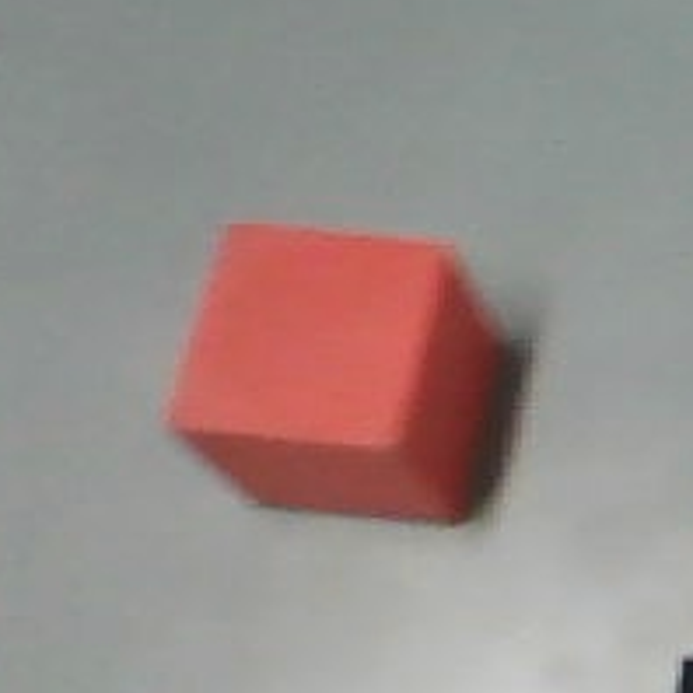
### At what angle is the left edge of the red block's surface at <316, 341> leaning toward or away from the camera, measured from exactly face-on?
16° away.

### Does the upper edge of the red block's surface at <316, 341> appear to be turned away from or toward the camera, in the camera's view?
Away.

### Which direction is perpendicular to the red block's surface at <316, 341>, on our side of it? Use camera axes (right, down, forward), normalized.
x=-0.24, y=-0.41, z=-0.88

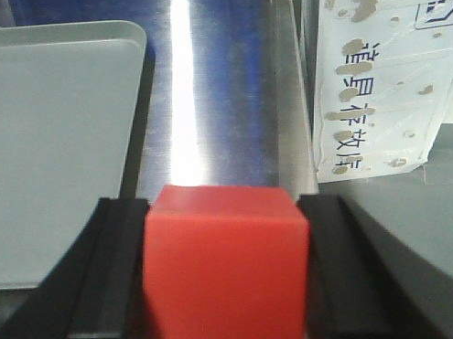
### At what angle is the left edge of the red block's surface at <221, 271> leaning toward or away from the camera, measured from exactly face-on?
4° toward.

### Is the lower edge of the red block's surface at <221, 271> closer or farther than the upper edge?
Farther.

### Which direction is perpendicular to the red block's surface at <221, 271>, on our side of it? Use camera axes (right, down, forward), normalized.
x=0.07, y=0.19, z=-0.98

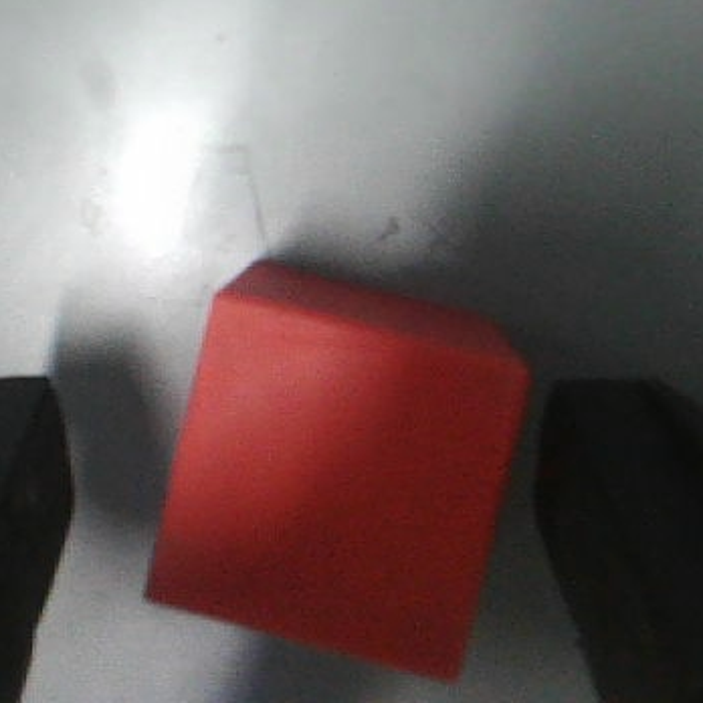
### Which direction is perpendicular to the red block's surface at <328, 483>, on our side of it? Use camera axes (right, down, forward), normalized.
x=-0.06, y=0.09, z=-0.99

